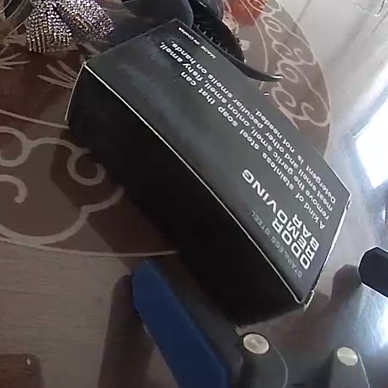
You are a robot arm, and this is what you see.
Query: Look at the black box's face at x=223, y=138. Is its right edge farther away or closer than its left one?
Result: farther away
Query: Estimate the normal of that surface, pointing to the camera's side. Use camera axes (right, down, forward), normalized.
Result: (0.48, -0.46, -0.75)
